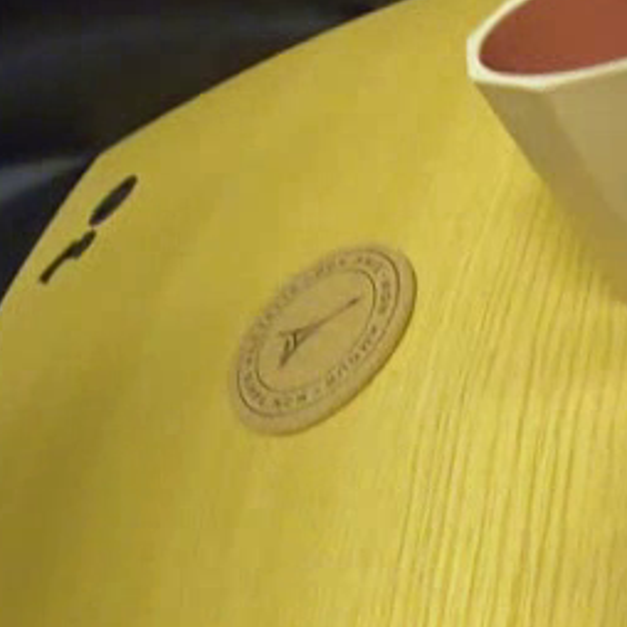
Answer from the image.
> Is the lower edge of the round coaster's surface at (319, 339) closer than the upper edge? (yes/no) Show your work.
Normal (right, down, forward): x=-0.66, y=-0.56, z=-0.51
Result: Yes.
